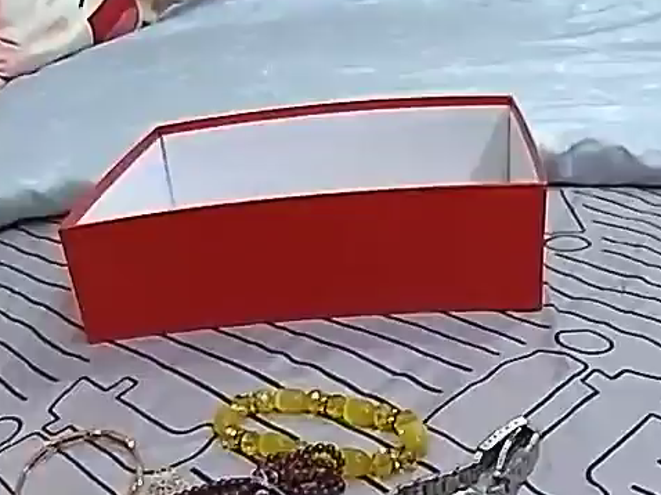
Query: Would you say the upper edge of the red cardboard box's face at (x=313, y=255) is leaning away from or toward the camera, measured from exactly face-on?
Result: Toward.
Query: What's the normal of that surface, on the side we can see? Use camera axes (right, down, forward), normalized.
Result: [-0.09, 0.41, -0.91]
